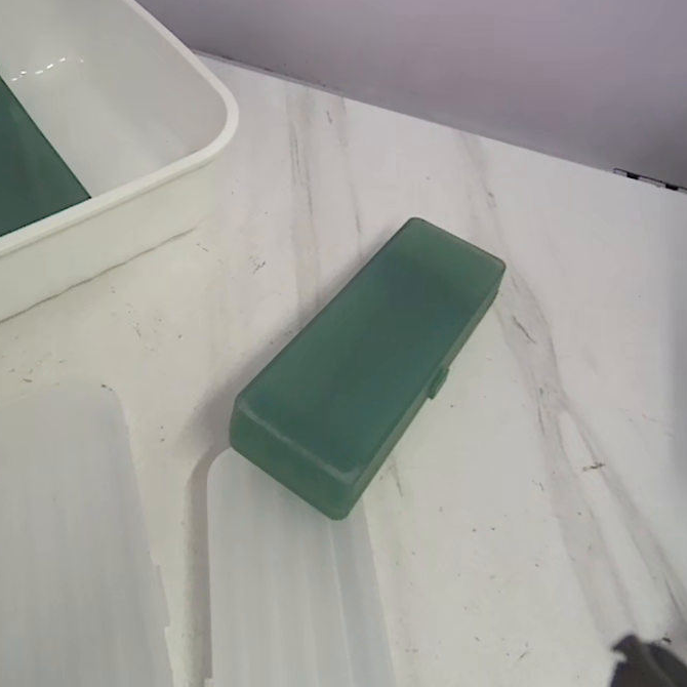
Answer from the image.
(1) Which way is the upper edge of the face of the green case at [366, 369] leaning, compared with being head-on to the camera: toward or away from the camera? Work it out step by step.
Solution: Normal (right, down, forward): [0.19, -0.68, -0.71]
Result: Away from the camera.
